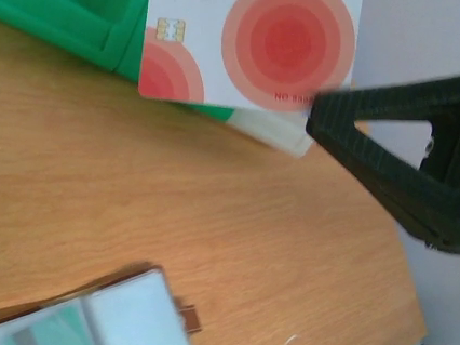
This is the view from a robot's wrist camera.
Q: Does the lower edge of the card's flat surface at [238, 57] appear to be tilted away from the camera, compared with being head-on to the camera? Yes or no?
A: no
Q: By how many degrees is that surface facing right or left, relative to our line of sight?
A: right by 5°
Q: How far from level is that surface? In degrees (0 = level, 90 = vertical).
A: 48°
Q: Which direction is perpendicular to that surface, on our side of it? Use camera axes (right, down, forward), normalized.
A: [0.07, -0.09, -0.99]
